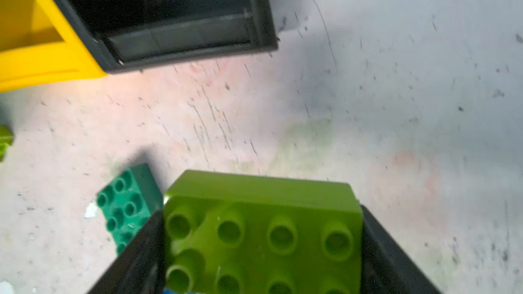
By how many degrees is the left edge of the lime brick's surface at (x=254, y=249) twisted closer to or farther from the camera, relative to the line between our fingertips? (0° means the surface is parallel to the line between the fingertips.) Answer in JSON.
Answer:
{"direction": "farther", "degrees": 5}
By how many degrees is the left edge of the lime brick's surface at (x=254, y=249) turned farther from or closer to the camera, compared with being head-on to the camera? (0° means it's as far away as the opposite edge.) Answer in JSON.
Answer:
{"direction": "farther", "degrees": 5}
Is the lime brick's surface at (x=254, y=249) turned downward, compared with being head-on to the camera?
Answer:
yes
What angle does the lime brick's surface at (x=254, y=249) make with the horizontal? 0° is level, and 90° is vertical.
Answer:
15°
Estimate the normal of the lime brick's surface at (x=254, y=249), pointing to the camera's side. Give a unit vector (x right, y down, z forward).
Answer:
[-0.05, 0.26, -0.96]
